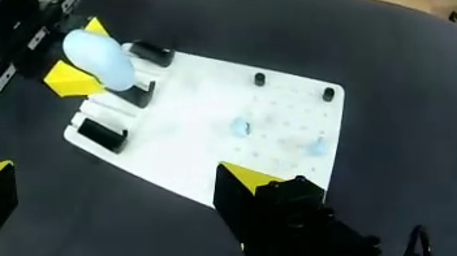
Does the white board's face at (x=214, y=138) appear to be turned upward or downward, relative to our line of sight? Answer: Upward
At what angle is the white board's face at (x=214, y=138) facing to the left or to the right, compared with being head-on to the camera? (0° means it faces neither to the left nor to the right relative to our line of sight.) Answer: 7° to the left
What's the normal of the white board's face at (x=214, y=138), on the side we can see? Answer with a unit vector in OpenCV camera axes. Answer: [-0.06, -0.42, -0.90]
